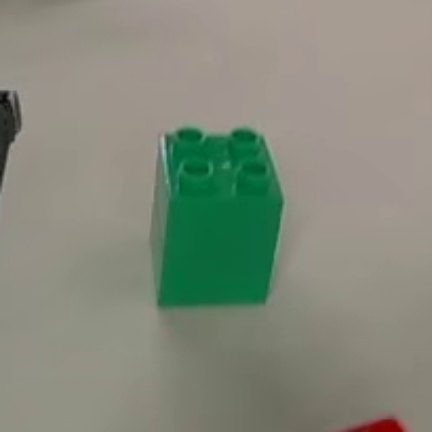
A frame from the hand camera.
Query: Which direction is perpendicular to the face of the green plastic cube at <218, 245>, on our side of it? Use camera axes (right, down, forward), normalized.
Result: [0.13, 0.60, -0.79]
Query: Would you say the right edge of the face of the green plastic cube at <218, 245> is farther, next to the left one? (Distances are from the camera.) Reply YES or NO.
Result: YES
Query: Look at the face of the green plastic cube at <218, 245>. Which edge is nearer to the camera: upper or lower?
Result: the upper edge
